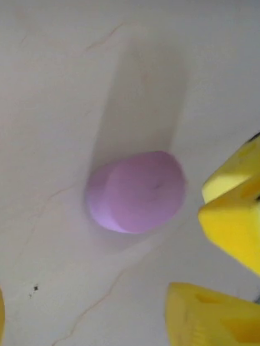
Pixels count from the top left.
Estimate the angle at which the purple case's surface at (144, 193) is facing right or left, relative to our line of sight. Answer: 37° right
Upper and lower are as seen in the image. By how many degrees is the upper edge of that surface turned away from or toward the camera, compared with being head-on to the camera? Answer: 4° away from the camera
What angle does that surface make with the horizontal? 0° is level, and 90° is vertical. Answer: 6°
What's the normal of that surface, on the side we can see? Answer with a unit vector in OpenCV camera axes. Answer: x=0.57, y=-0.11, z=-0.81
